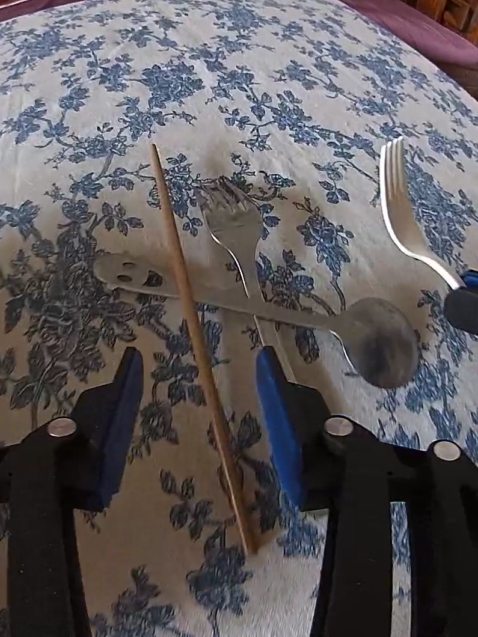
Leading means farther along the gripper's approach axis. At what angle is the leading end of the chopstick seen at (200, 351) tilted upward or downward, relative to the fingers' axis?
up by 44 degrees
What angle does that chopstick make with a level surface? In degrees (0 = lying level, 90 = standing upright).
1 degree
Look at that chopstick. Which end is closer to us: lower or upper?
lower
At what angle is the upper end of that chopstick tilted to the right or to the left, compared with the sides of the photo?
left by 14 degrees
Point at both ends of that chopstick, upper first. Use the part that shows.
(152, 143) and (252, 554)
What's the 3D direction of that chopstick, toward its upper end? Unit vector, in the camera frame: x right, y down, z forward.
(-0.27, -0.90, 0.35)
